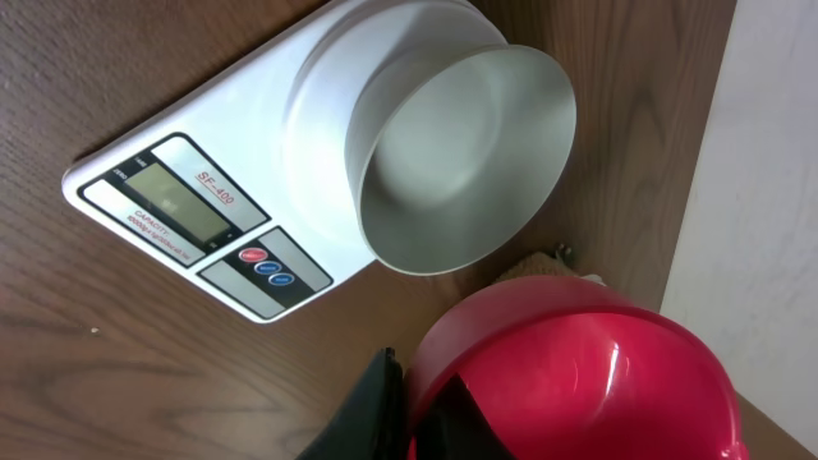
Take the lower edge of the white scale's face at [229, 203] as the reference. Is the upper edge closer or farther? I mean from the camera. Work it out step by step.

Normal (right, down, forward): (0.38, 0.65, -0.66)
Result: Closer

